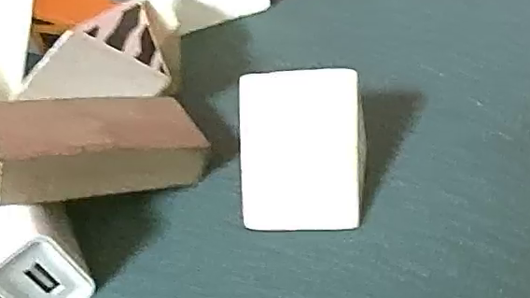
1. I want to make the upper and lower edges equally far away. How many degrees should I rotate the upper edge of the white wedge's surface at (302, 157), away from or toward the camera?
Turn it 4° away from the camera
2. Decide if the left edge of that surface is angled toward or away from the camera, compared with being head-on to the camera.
Away
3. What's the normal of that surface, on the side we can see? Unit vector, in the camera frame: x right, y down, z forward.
[-0.29, 0.06, -0.95]
